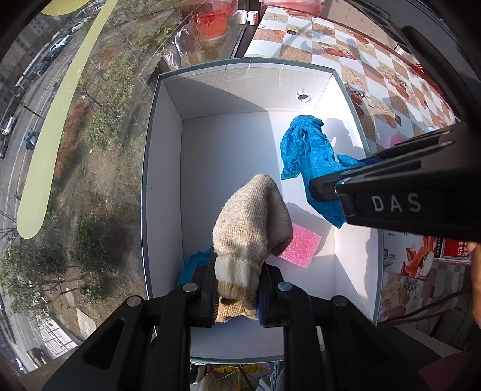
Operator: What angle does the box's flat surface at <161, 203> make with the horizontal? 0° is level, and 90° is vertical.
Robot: 89°
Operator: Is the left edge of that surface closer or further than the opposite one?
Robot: closer
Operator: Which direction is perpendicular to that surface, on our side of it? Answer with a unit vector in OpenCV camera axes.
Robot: x=1.00, y=-0.07, z=0.02
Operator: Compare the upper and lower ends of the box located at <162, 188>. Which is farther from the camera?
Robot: upper
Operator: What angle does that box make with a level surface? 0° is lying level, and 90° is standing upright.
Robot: 1°
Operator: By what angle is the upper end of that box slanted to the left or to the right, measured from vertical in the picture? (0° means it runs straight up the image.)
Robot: 1° right
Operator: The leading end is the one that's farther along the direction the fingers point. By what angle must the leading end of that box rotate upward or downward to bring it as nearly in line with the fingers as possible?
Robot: turn it 66° down
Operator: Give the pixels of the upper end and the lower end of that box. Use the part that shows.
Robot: <173, 82> and <168, 296>
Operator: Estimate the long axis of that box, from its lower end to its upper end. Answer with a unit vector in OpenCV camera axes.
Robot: x=-0.07, y=-0.98, z=0.20
